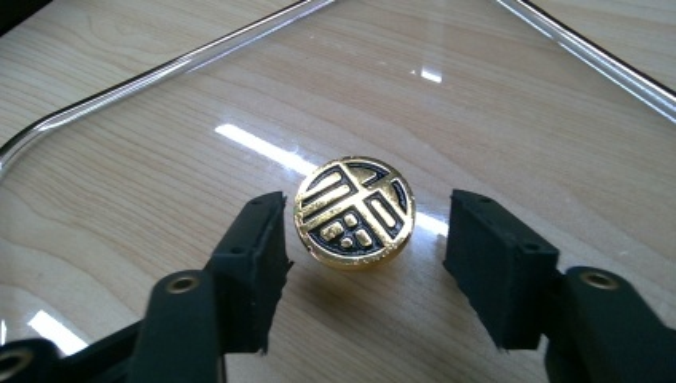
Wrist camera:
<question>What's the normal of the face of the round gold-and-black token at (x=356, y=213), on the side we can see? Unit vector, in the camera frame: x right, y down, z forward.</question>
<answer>x=-0.15, y=-0.46, z=-0.88</answer>
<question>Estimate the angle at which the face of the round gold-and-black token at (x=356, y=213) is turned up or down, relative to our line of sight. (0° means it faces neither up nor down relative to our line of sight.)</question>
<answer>up by 24 degrees</answer>
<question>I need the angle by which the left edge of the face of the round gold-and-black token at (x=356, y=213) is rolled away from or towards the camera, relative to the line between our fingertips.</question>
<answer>away from the camera by 9 degrees</answer>
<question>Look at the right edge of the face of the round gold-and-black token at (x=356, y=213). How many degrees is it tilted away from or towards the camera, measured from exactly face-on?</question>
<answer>towards the camera by 7 degrees</answer>
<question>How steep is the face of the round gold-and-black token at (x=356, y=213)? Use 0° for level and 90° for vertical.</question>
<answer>3 degrees</answer>
